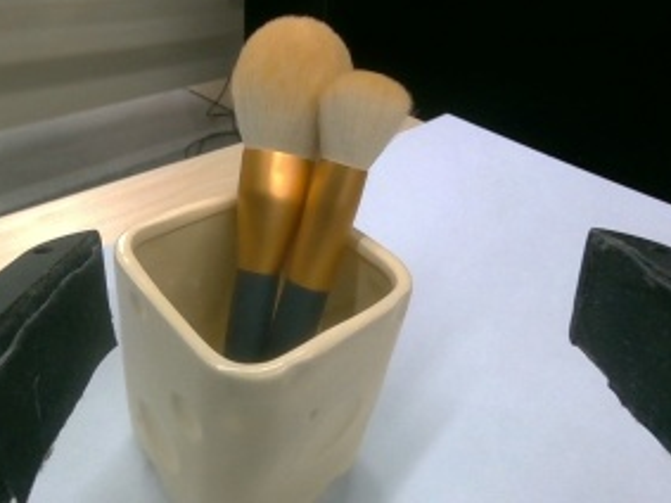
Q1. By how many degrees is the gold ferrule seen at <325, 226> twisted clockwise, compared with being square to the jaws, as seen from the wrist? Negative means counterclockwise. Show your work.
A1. Ends: upper <342, 165>; lower <307, 288>
Axis, lower to upper (right, down, forward): [0.28, -0.93, -0.23]
Fingers: [-0.09, -0.36, 0.93]
Result: 15

